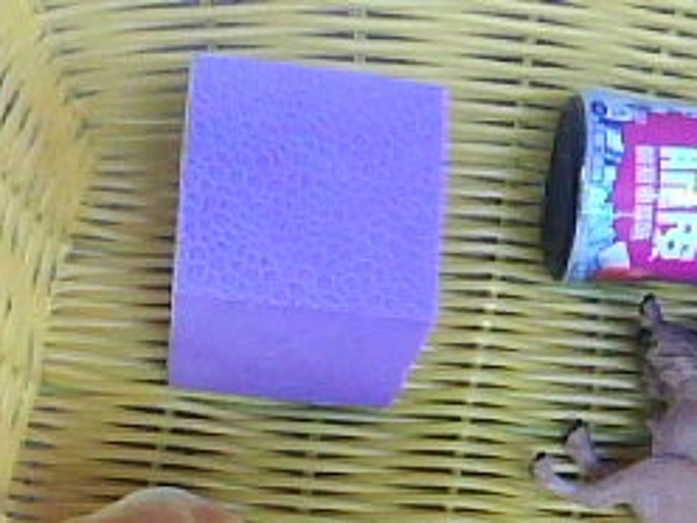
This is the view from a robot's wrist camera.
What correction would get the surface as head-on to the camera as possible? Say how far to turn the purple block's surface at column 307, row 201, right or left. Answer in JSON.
{"turn": "left", "degrees": 6}
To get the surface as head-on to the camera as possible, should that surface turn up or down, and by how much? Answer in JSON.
{"turn": "down", "degrees": 30}
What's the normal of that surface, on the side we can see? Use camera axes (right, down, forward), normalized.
[0.12, -0.46, -0.88]
